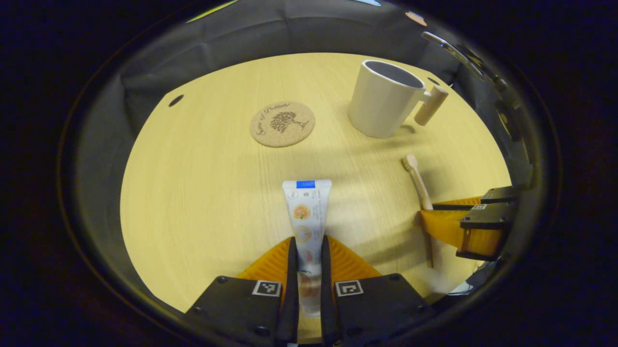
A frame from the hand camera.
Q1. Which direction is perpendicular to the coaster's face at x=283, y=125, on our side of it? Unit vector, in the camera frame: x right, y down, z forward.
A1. (0.02, -0.37, -0.93)

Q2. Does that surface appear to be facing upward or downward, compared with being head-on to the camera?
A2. up

